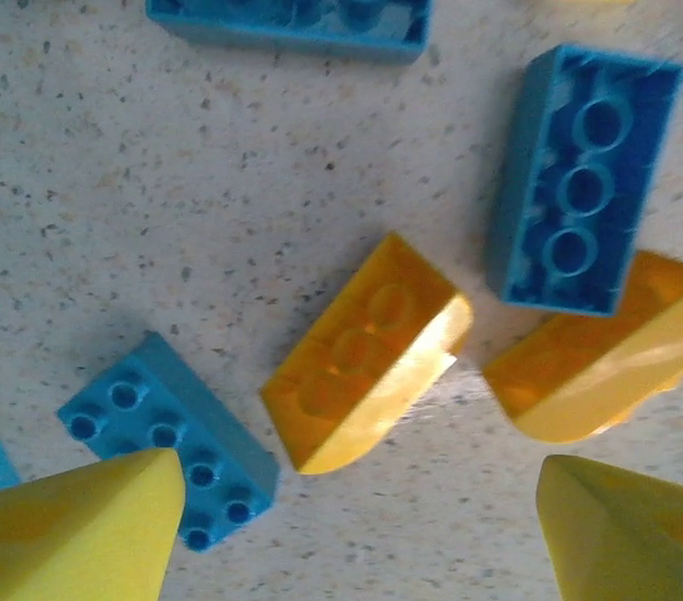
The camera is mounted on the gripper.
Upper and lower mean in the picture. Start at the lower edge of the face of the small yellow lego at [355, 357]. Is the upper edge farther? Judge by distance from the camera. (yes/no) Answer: yes
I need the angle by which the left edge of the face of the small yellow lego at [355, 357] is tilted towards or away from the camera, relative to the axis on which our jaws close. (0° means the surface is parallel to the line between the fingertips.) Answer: 41° away
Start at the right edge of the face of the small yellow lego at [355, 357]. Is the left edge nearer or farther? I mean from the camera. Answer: farther
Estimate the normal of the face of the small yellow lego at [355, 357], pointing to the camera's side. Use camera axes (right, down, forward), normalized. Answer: [-0.69, -0.39, -0.61]
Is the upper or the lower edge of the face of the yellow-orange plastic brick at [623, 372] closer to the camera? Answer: upper
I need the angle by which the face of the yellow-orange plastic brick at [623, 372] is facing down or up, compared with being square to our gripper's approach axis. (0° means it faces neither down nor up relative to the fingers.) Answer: 11° up
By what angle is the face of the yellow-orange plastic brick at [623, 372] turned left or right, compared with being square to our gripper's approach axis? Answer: 3° right
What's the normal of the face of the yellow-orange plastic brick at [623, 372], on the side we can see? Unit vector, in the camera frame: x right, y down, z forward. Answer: [0.00, 0.28, -0.96]
